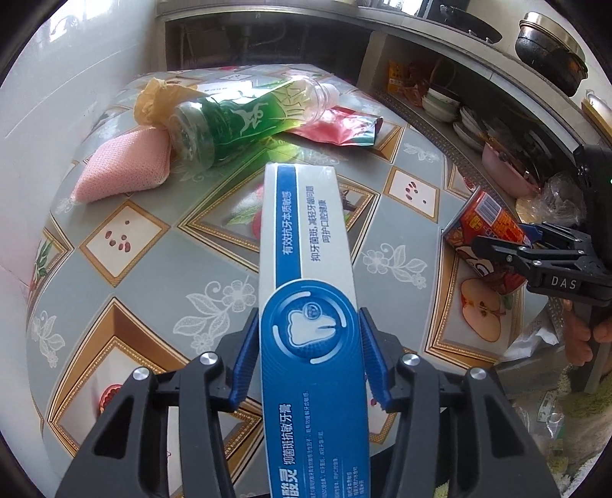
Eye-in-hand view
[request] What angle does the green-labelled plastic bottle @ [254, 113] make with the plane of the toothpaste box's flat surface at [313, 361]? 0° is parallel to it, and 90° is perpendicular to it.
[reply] 3°
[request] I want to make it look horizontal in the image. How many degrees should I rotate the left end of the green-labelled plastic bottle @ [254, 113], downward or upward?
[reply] Turn it up by 19°
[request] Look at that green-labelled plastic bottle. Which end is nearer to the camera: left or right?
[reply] Left
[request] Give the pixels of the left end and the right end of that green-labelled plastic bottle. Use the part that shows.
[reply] [174, 149] and [338, 91]
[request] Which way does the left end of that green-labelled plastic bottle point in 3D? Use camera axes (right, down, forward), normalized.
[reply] (-0.65, 0.58, -0.49)
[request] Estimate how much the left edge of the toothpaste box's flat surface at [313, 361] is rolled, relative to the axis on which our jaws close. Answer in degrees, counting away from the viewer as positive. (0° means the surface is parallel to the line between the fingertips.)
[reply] -4
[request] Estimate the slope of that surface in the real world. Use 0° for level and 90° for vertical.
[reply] 5°
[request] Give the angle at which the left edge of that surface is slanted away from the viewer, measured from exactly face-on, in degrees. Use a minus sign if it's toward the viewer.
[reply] -6
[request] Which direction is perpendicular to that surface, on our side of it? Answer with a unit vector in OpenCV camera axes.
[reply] (0.08, -0.53, -0.84)
